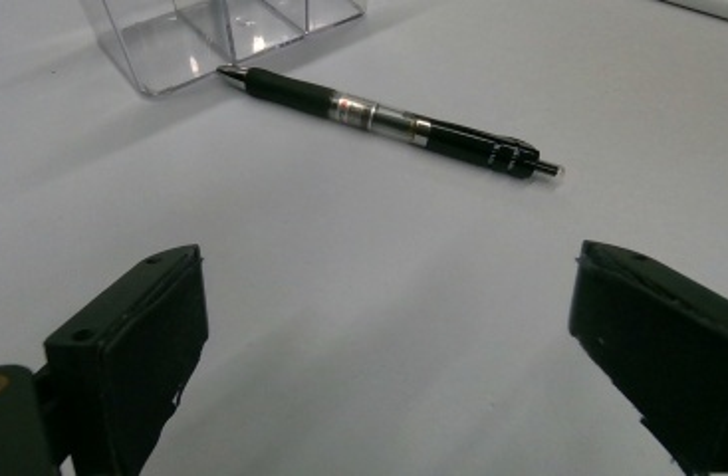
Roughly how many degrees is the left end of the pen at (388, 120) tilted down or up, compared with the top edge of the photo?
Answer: up by 16°
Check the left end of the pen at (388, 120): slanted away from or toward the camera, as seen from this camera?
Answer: away from the camera
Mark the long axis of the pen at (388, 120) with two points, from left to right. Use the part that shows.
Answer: (217, 70) and (562, 172)
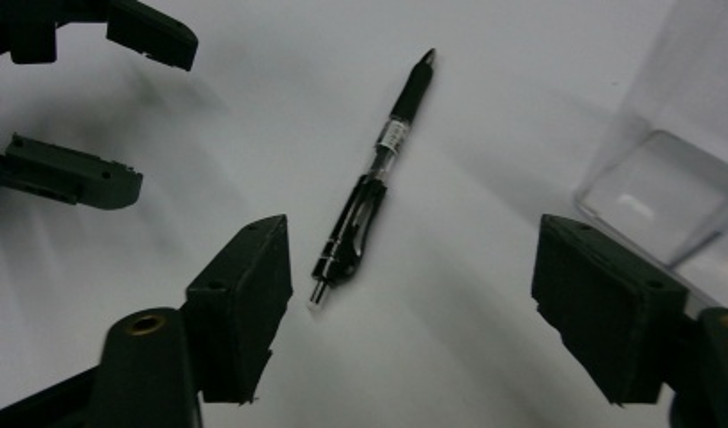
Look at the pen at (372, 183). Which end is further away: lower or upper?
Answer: the upper end
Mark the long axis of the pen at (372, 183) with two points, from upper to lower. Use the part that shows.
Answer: (432, 49) and (315, 310)
